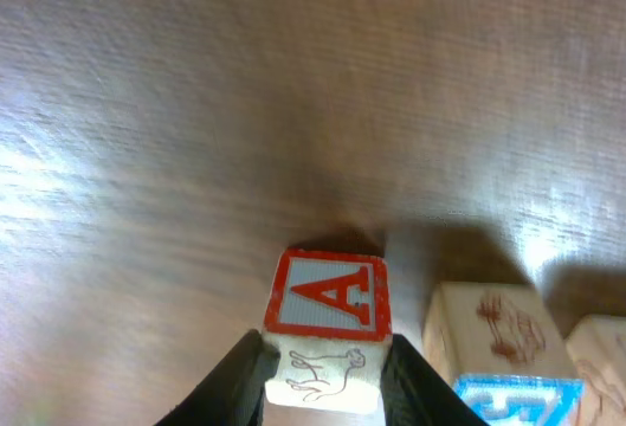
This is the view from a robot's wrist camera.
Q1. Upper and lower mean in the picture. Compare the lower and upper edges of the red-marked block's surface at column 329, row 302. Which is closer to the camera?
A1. Lower.

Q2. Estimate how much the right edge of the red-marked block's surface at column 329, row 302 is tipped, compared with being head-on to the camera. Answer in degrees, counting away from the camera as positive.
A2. 4

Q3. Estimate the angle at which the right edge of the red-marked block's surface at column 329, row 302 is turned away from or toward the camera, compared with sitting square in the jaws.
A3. Away by 3 deg.

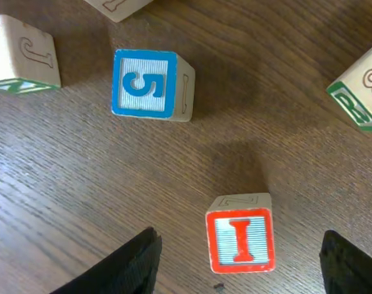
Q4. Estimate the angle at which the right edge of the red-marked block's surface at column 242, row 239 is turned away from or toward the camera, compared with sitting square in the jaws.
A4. Toward by 5 deg.

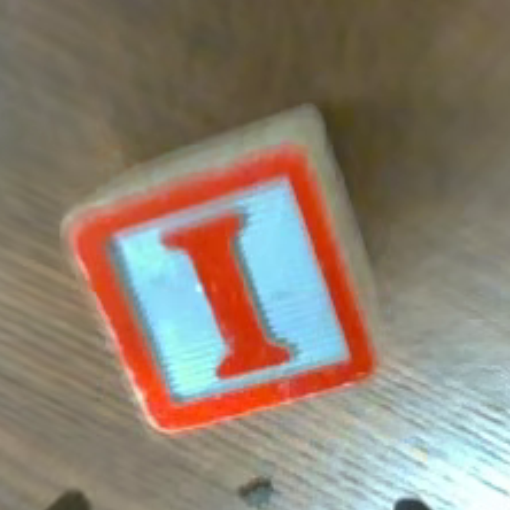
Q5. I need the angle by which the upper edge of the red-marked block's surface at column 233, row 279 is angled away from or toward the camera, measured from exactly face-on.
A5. Toward by 19 deg.

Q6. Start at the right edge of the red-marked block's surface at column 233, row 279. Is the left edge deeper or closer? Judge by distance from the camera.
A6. Deeper.

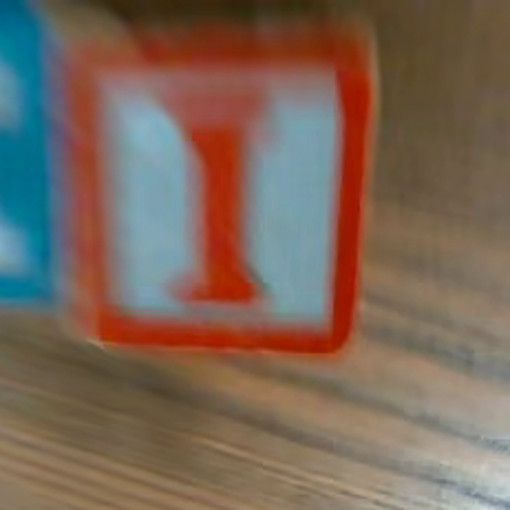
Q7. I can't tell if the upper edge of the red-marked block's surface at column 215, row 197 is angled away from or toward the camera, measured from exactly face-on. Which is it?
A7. Toward.

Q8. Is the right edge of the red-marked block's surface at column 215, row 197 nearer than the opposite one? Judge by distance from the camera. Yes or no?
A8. Yes.

